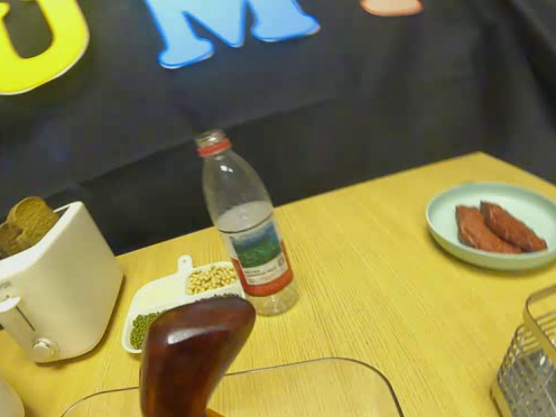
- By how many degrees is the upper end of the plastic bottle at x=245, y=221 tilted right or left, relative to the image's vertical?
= Left by 20°
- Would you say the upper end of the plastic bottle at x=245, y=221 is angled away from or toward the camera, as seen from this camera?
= Toward
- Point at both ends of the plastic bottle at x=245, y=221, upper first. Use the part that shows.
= x=209, y=130 and x=276, y=313
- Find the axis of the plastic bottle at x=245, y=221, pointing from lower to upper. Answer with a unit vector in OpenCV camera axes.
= (-0.26, -0.92, -0.28)
